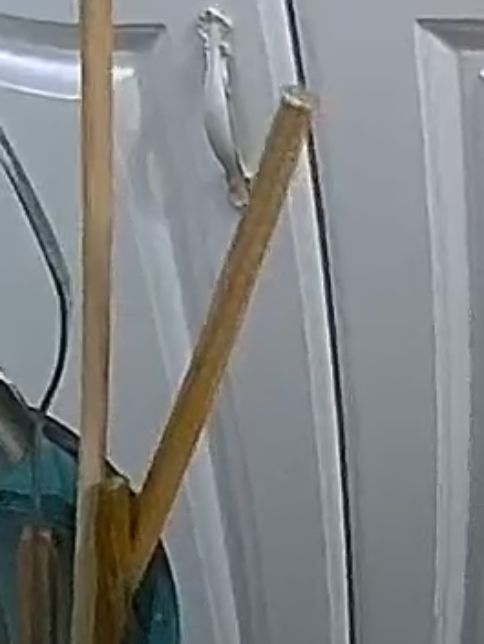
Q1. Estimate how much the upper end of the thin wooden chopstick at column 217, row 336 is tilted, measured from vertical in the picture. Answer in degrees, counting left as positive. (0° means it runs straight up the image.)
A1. -20

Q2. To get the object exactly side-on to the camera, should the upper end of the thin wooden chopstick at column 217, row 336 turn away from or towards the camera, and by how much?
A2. turn it 42° away from the camera

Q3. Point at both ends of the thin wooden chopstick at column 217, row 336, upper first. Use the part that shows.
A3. column 305, row 89 and column 124, row 582

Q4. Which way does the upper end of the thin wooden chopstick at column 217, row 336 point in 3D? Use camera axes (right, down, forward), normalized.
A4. [0.28, -0.73, -0.62]

